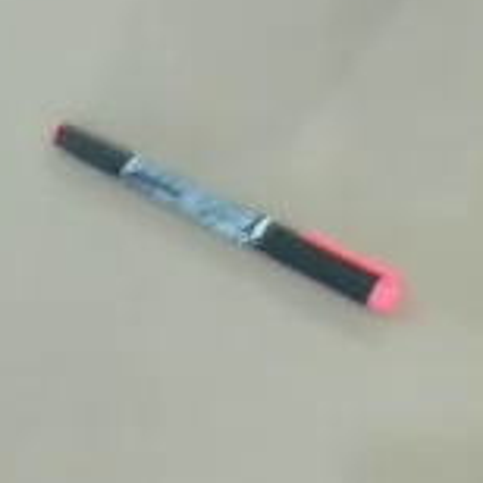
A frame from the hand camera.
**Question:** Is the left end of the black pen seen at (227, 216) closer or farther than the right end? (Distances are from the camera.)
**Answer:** Farther

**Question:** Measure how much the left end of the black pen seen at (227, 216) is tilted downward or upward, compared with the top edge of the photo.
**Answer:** Up by 26 deg

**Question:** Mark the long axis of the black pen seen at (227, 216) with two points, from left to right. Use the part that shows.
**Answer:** (53, 133) and (400, 301)

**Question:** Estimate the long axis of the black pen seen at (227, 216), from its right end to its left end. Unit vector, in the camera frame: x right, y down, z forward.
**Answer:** x=-0.85, y=-0.42, z=0.31

